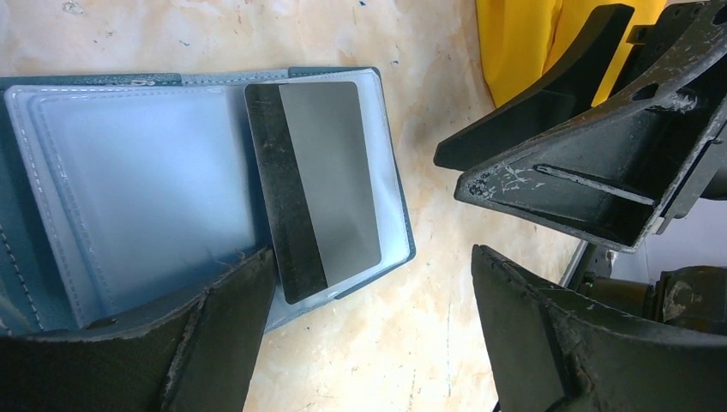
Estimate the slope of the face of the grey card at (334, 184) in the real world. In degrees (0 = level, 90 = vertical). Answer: 2 deg
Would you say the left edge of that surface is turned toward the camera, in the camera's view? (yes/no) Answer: Yes
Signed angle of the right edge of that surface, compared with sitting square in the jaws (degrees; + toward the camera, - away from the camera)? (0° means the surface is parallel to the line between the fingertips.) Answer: -45
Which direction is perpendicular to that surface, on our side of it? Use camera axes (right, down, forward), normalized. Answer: (0.70, 0.05, -0.72)
